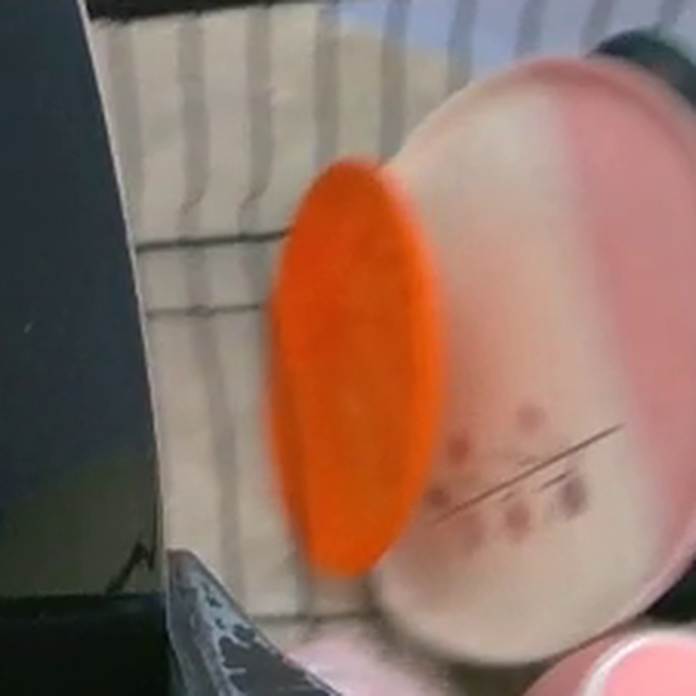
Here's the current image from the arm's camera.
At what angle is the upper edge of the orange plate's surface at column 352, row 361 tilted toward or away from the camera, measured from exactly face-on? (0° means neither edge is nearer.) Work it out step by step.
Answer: Normal (right, down, forward): x=-0.91, y=-0.02, z=-0.42
Result: Away by 3 deg.
